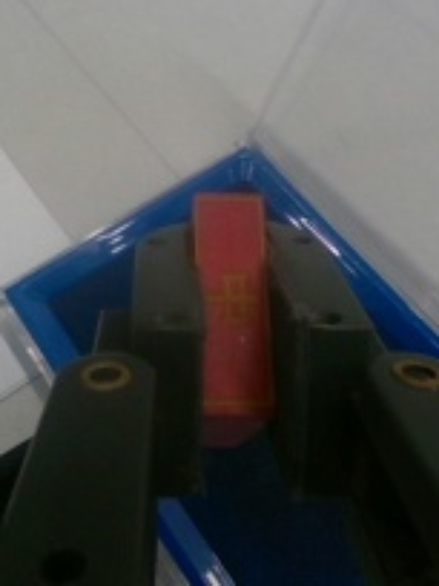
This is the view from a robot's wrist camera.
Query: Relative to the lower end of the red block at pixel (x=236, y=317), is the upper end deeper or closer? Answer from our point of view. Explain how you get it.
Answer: Ends: upper (x=234, y=193); lower (x=238, y=446)
Axis, lower to upper (right, down, forward): [0.00, -0.93, 0.36]
Result: Deeper
